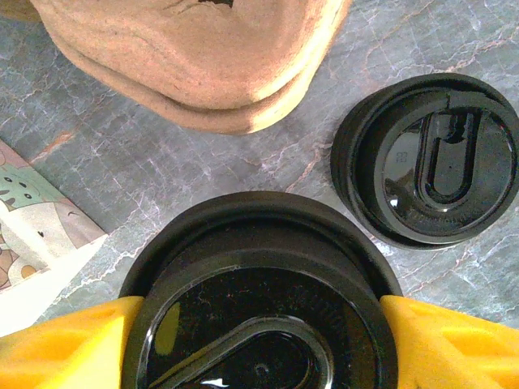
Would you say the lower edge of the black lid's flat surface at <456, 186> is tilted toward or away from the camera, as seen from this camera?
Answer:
Away
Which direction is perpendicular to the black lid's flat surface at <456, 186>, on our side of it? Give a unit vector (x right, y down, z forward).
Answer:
[0.00, 0.26, -0.96]
